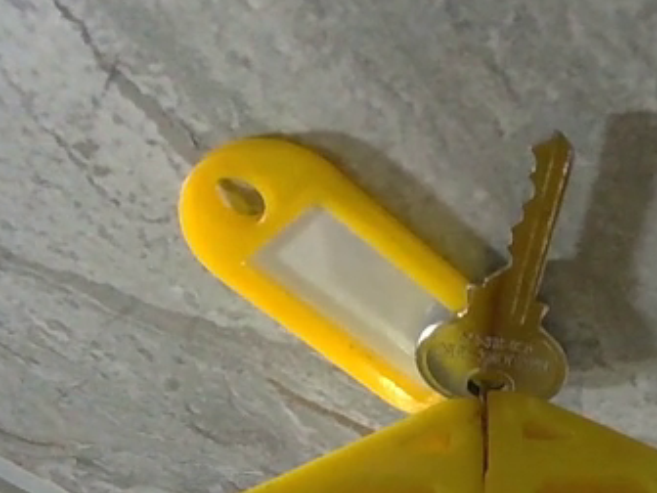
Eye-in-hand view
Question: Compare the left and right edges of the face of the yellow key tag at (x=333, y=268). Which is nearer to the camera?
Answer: The right edge.

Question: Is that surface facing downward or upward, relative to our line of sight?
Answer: Downward.

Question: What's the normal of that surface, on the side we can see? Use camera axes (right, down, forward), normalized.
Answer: x=-0.23, y=0.65, z=-0.72

